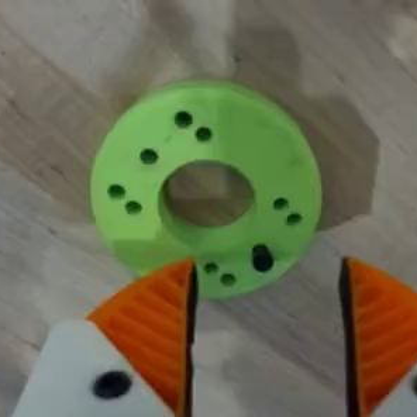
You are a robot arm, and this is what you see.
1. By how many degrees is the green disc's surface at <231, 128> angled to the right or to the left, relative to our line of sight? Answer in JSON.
{"direction": "none", "degrees": 0}
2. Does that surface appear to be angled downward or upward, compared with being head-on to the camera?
Down
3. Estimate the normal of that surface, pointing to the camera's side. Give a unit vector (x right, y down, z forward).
[-0.04, 0.42, -0.91]
